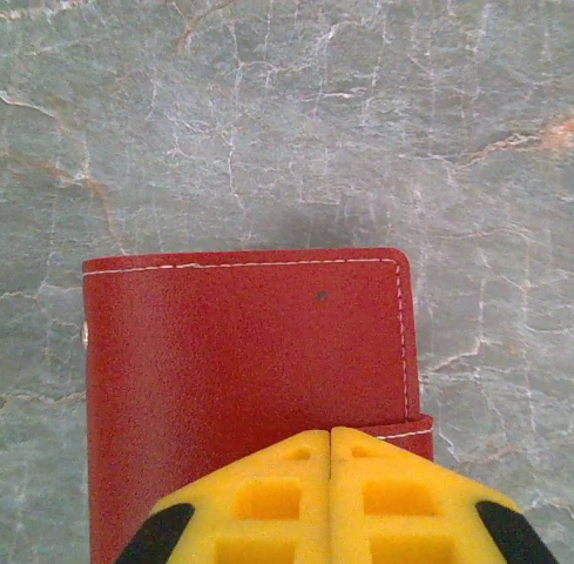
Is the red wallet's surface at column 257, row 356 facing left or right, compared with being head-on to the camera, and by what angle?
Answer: 4° right
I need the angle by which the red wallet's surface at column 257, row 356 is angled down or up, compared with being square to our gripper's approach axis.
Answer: 29° up
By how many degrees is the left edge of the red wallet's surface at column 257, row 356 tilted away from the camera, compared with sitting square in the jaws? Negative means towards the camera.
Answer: -13
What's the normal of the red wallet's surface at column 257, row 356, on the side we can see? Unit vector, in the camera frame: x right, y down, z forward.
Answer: x=0.14, y=-0.04, z=-0.99
